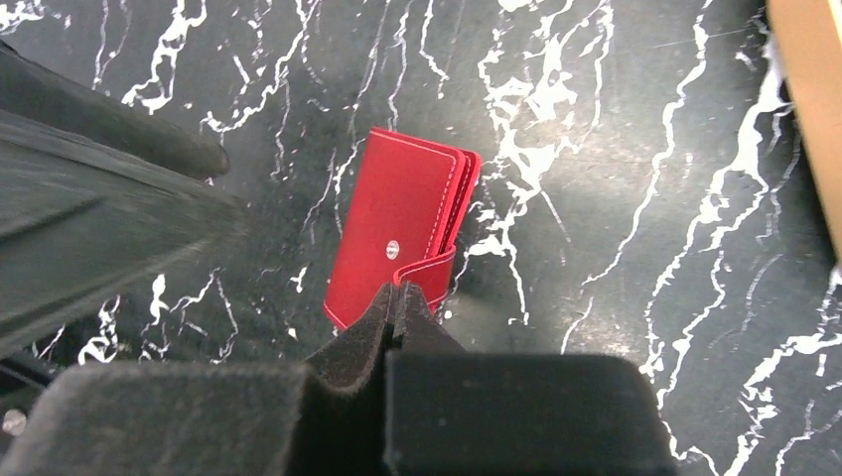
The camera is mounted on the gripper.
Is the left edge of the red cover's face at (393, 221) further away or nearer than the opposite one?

Further away

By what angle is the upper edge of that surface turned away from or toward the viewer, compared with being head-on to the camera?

3 degrees away from the viewer

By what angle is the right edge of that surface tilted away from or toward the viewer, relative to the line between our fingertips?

46 degrees toward the viewer

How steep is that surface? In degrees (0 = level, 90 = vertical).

34 degrees

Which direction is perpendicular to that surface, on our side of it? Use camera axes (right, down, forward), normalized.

[-0.71, -0.01, -0.71]

